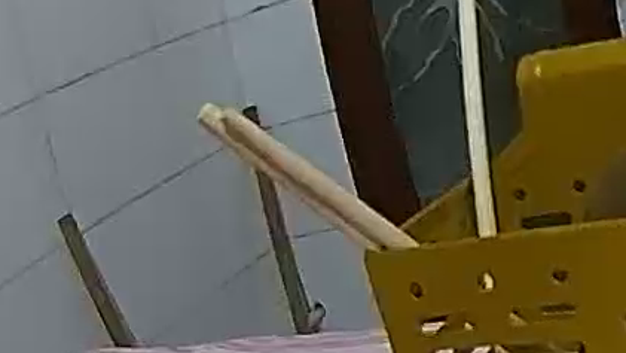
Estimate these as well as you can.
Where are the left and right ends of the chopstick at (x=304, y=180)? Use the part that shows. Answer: (x=203, y=105) and (x=407, y=255)
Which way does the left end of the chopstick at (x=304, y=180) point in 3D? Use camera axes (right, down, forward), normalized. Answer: x=-0.80, y=-0.56, z=-0.20
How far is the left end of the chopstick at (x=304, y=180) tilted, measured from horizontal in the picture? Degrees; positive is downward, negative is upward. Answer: -36
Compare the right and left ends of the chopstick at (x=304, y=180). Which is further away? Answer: right
